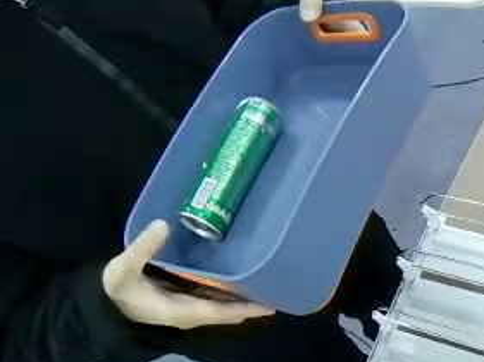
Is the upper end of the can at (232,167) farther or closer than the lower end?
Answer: Farther.
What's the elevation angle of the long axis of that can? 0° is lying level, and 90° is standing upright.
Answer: 0 degrees.
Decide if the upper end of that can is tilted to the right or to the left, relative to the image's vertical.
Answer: Right.
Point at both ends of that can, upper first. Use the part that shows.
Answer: (269,101) and (199,235)
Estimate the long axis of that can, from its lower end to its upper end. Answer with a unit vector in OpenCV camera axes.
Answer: [0.42, -0.85, 0.33]
